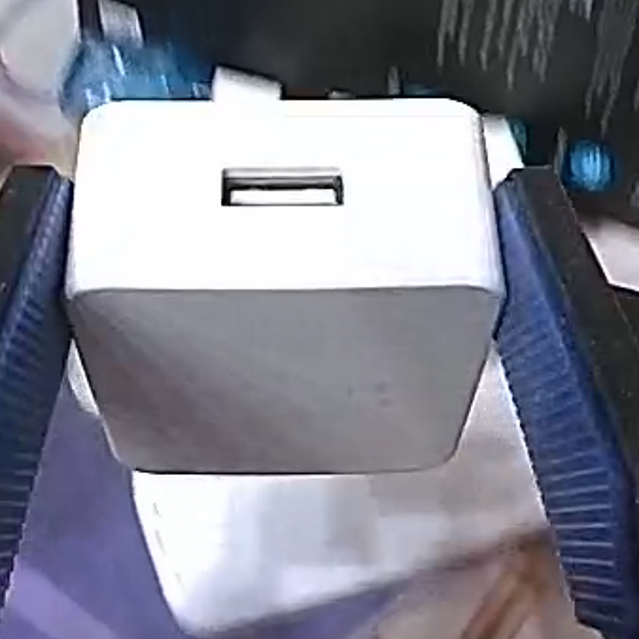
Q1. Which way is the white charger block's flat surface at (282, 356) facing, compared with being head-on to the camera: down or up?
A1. Down.

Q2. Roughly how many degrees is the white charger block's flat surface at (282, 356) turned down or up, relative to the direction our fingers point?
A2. Down by 23 degrees.

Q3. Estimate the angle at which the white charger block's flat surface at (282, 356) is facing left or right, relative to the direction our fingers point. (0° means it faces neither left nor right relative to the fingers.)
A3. 0 degrees.

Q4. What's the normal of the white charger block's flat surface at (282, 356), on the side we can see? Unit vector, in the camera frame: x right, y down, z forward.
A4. [0.02, 0.85, -0.53]

